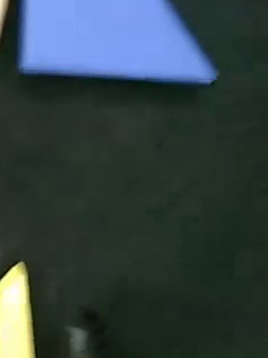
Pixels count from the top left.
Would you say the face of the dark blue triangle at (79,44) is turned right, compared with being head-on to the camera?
Yes.
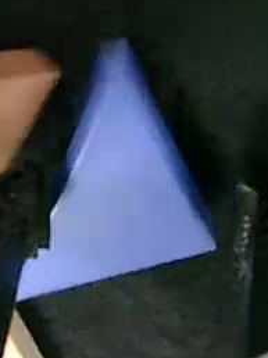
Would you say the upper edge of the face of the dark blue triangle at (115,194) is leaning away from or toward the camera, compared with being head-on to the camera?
Toward.
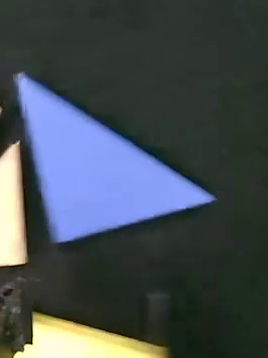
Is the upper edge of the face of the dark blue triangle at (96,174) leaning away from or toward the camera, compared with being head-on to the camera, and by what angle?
7 degrees toward.
